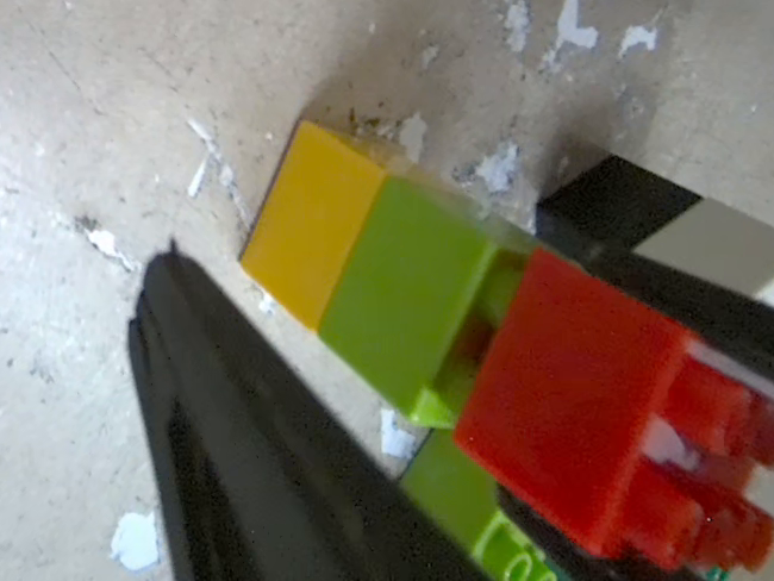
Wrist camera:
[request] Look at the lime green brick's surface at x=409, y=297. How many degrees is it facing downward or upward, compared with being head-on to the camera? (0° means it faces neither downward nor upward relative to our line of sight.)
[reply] Up by 4 degrees
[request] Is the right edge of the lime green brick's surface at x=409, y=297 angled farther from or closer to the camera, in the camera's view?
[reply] Closer
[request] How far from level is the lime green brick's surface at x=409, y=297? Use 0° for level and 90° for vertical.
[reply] 88 degrees
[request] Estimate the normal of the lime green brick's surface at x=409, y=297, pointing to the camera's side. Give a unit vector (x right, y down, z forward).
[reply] x=-0.53, y=-0.06, z=-0.84
